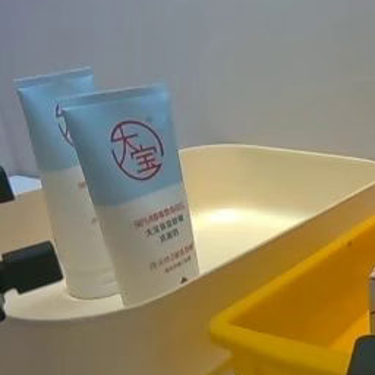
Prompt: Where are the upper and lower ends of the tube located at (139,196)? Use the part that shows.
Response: (113,89) and (164,296)

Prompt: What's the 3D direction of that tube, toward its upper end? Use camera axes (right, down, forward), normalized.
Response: [-0.16, -0.93, -0.33]

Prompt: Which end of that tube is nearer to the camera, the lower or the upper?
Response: the upper end

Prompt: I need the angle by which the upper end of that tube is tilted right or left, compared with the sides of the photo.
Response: left by 14°

